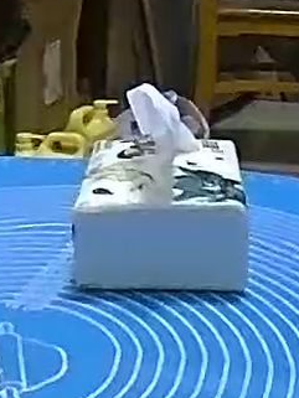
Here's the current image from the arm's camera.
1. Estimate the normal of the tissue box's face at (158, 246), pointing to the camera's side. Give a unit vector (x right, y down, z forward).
x=-0.05, y=0.24, z=-0.97
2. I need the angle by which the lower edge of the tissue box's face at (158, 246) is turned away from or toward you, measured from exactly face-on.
Away by 17°.
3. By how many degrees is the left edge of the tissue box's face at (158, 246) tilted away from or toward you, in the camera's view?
Away by 2°.
